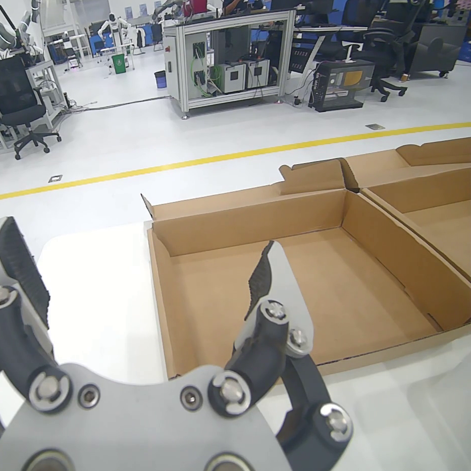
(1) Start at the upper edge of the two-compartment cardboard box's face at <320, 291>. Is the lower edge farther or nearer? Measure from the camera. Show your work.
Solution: Normal (right, down, forward): (0.08, -0.75, -0.66)
Result: Nearer
